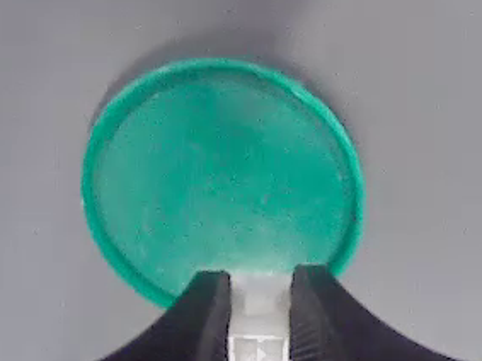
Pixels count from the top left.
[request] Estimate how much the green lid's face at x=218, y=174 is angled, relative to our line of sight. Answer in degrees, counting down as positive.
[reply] 7
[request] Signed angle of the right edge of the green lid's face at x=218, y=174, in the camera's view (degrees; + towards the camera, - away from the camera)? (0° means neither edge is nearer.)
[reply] 6
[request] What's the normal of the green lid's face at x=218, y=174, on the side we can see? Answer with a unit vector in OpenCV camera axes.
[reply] (-0.06, 0.14, -0.99)
